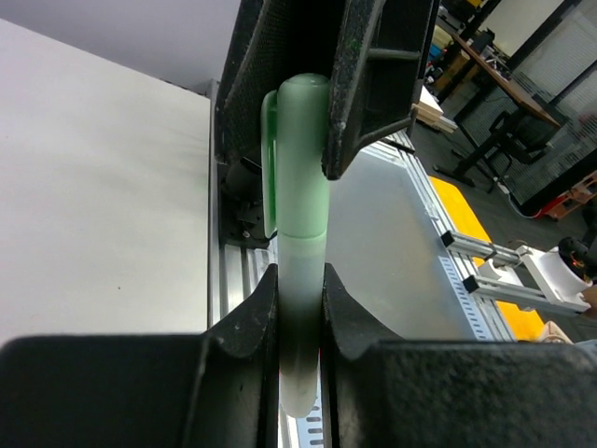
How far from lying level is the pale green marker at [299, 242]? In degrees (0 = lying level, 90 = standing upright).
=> 53°
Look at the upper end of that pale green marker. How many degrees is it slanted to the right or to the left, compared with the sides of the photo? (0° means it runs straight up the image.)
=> To the left by 2°
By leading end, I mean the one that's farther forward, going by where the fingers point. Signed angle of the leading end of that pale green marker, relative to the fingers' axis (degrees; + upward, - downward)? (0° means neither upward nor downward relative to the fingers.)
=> 64
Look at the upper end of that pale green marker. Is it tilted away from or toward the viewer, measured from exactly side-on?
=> Toward the viewer
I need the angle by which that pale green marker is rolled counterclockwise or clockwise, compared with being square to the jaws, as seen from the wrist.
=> Counterclockwise by 1°
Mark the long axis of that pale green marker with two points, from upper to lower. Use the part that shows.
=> [295, 74] and [304, 416]
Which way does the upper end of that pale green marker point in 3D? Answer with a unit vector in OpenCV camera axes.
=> x=-0.02, y=-0.91, z=-0.41
